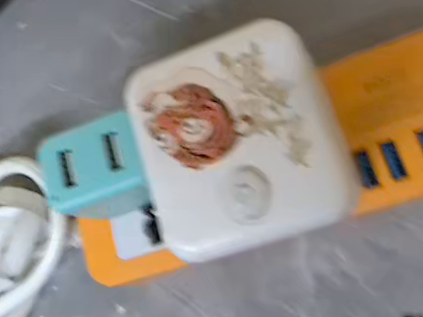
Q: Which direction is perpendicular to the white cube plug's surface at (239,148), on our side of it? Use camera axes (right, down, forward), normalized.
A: (-0.18, -0.09, -0.98)
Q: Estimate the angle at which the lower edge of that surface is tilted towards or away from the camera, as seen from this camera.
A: 6° towards the camera.
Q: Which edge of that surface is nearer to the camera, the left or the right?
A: The right edge.
